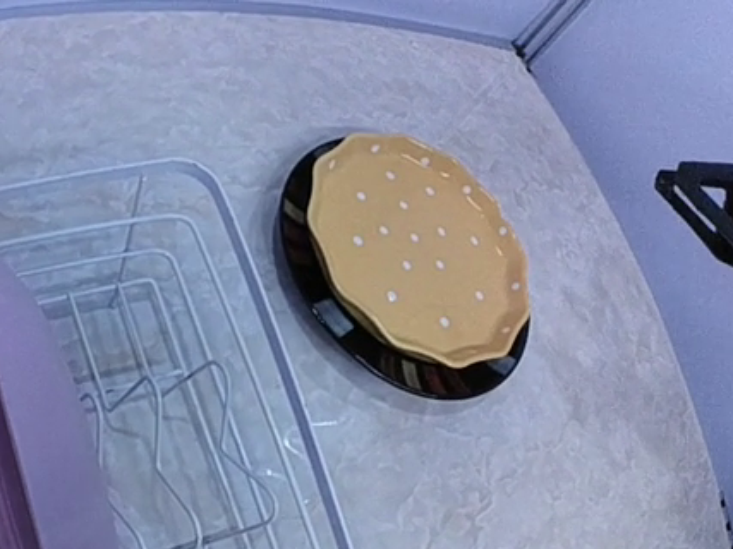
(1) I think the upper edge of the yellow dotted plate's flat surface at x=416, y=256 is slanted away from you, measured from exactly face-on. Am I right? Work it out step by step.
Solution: Normal (right, down, forward): (0.48, -0.45, -0.75)
Result: Yes.
